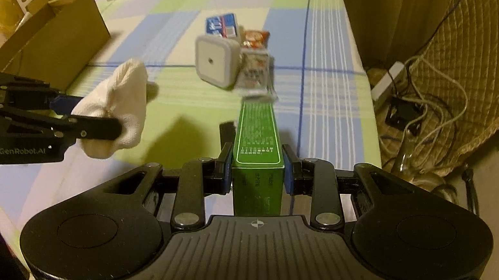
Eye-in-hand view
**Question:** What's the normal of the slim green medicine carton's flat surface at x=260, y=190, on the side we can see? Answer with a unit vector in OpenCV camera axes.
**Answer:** x=-0.04, y=0.49, z=-0.87

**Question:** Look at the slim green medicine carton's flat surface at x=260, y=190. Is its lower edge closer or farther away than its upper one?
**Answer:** Farther away.

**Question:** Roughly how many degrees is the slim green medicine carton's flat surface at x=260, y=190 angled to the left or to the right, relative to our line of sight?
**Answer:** 0 degrees.

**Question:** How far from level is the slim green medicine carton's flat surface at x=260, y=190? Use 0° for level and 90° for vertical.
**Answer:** 59 degrees.

